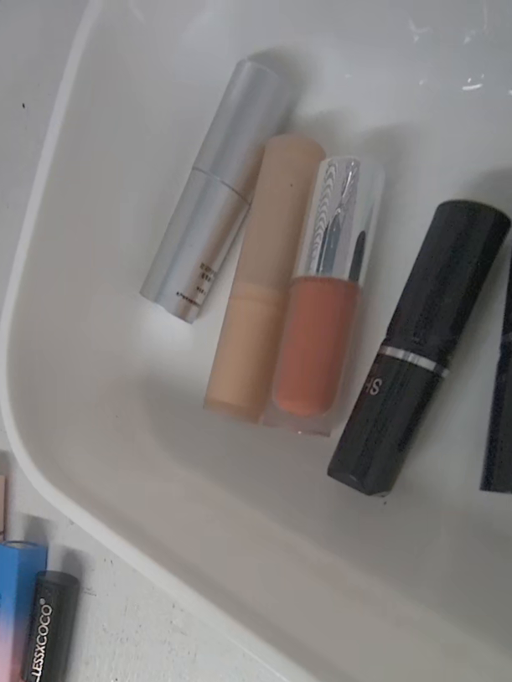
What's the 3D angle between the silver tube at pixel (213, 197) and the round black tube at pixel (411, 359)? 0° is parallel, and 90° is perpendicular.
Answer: 7 degrees
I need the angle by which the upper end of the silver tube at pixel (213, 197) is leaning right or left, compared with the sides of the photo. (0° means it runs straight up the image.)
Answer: right by 23 degrees
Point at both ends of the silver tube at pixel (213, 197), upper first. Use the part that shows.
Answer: (271, 59) and (166, 311)
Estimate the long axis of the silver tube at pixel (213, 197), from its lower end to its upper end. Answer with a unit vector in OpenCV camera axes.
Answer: [0.44, -0.90, 0.00]
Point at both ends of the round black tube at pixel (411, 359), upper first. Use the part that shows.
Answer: (479, 202) and (355, 490)
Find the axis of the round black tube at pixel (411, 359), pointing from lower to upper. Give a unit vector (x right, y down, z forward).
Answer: [0.34, -0.94, 0.07]
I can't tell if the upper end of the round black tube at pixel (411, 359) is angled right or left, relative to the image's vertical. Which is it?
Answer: right
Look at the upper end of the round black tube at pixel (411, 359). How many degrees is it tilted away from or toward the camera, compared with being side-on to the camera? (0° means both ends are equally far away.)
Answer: away from the camera by 7 degrees
